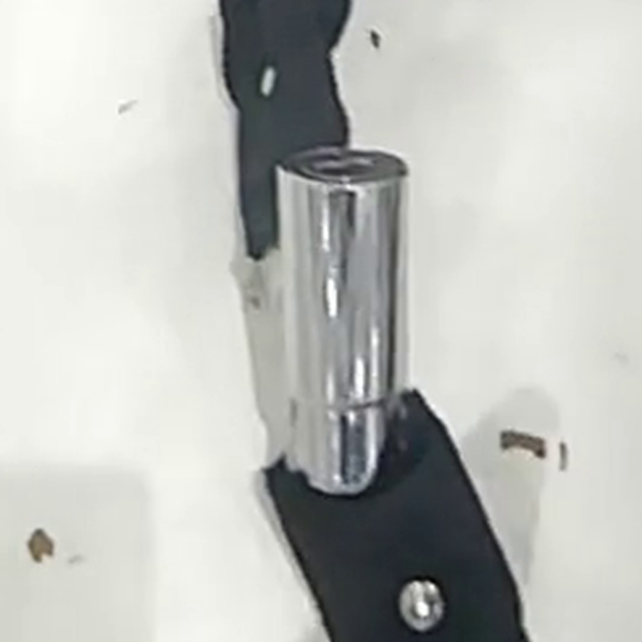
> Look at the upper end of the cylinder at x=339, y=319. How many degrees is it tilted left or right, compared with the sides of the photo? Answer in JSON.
{"direction": "none", "degrees": 0}
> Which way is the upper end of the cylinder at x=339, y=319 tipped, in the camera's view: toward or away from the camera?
Toward.
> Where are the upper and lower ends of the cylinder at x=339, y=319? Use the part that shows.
x=340, y=148 and x=337, y=495
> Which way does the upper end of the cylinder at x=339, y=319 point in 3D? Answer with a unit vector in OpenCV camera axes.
x=0.01, y=-0.92, z=-0.38
